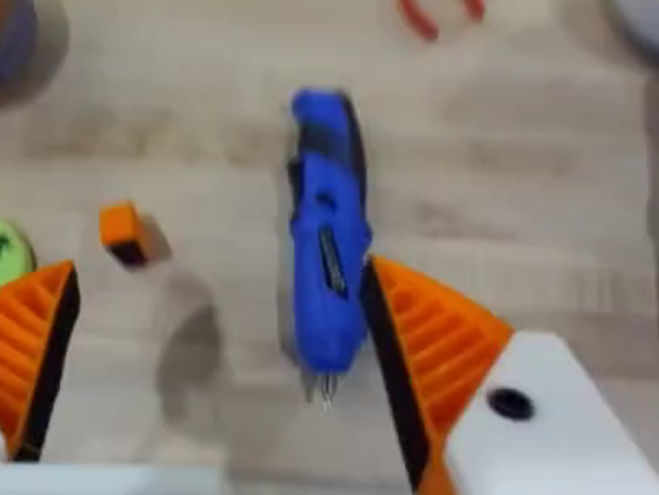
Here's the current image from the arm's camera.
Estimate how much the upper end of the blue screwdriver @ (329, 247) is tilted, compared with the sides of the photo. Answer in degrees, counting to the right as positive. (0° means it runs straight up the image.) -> 2
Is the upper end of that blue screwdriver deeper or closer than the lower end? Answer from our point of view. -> deeper
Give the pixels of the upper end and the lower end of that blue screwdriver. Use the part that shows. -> (335, 89) and (322, 405)
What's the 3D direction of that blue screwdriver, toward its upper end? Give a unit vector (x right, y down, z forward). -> (0.04, -0.96, 0.28)
